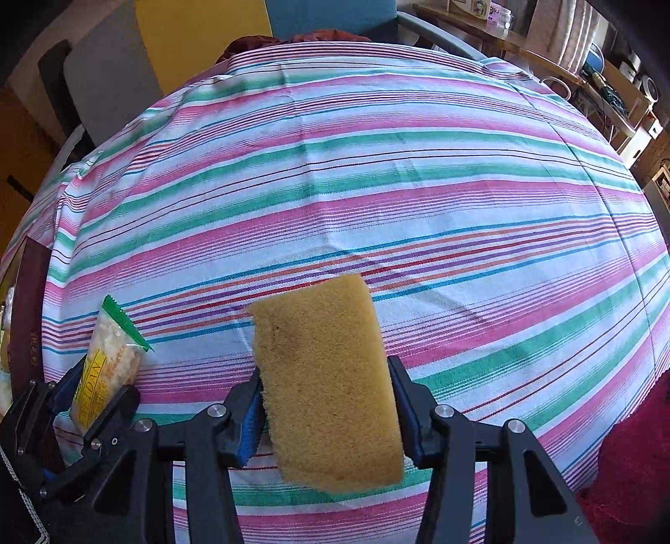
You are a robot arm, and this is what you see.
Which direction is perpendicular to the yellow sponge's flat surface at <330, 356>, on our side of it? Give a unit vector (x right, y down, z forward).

[-0.15, -0.48, -0.87]

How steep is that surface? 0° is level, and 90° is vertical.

8 degrees

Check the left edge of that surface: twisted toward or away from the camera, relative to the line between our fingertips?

Away

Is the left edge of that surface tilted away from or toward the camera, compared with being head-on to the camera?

Away

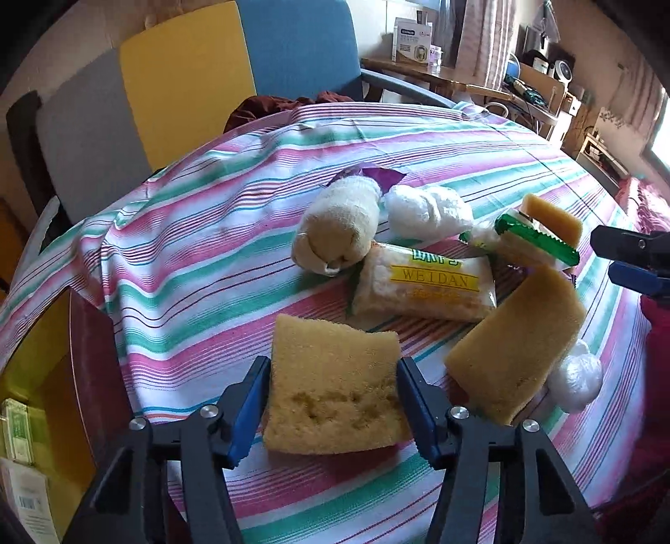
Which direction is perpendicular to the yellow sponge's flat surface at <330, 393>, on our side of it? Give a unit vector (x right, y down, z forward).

[0.12, -0.48, -0.87]

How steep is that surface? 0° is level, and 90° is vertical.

10 degrees

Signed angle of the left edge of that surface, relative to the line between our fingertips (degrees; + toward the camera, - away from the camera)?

6

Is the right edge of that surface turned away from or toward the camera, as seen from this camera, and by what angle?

6 degrees away

